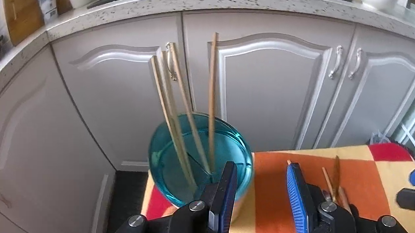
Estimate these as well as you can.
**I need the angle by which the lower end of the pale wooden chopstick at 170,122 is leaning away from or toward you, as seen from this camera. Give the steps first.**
Ends: lower 193,187; upper 153,55
Axis, upper to lower (right, down, forward): (0.24, 0.94, 0.24)
Result: 14° away

